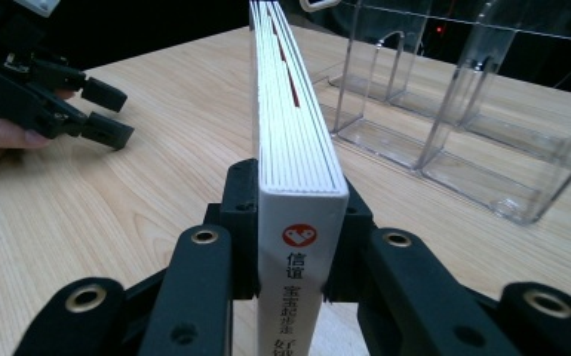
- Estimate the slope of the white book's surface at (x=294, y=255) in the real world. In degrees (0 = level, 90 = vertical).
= 83 degrees
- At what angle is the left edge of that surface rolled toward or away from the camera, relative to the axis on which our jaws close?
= 0 degrees
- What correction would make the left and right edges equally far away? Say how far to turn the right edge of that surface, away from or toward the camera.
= turn it toward the camera by 8 degrees
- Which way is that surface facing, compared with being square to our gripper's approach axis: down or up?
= down
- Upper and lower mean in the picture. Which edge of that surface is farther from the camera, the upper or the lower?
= the lower edge
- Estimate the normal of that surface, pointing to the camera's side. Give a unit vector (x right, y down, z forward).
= [0.08, 0.53, -0.84]
